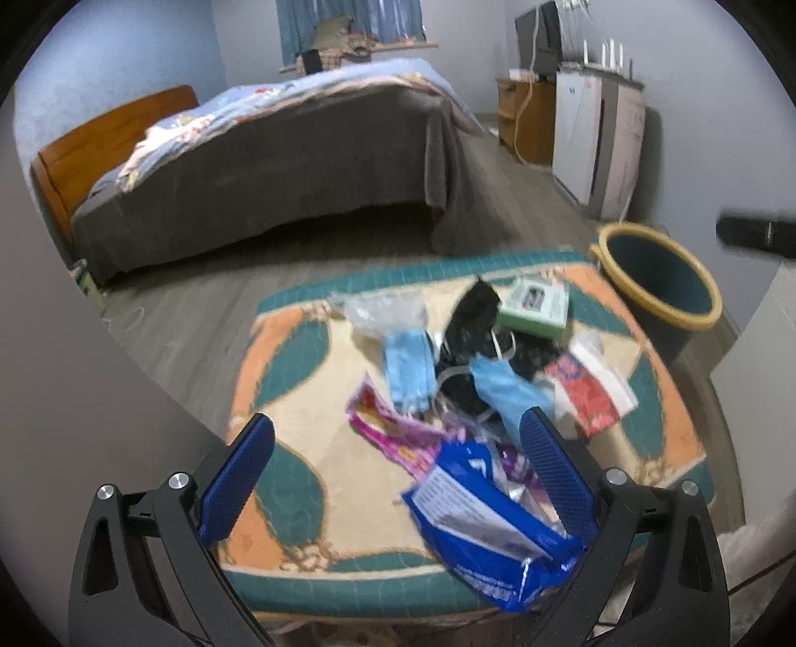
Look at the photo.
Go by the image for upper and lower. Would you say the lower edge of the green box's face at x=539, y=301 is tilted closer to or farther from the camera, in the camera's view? Closer to the camera.
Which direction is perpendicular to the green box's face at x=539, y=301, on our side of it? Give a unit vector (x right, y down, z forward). [0.01, -0.87, -0.50]
